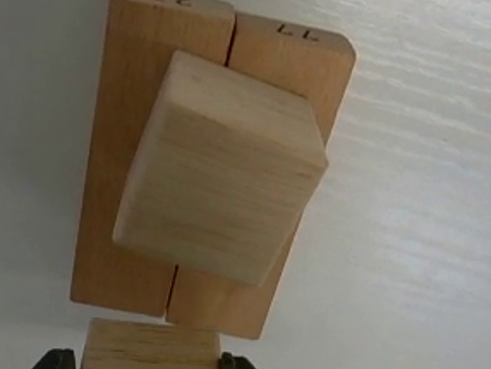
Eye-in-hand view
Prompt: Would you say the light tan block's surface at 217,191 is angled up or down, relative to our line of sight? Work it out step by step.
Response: Normal (right, down, forward): [0.05, 0.46, -0.89]
Result: Down.

